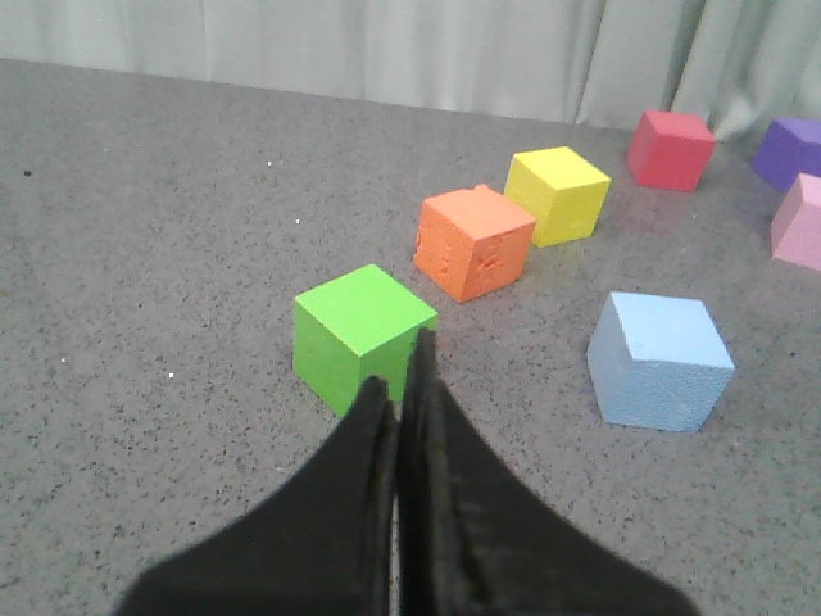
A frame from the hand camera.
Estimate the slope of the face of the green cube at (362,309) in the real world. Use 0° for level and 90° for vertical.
0°.

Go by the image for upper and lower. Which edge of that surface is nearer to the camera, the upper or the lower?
The lower edge.

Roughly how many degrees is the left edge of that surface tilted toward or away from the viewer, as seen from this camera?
5° toward the viewer.

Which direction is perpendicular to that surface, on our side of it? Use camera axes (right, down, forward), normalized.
[0.11, -0.75, -0.65]

